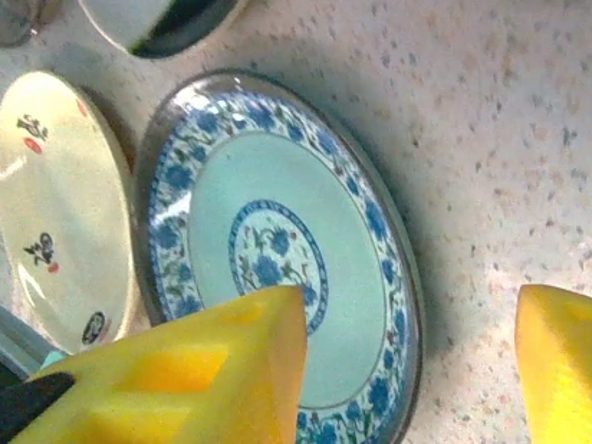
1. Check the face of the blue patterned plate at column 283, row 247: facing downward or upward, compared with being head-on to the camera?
down
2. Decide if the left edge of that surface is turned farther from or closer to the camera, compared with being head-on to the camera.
farther
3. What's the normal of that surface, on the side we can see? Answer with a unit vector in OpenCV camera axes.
[-0.71, 0.26, -0.66]
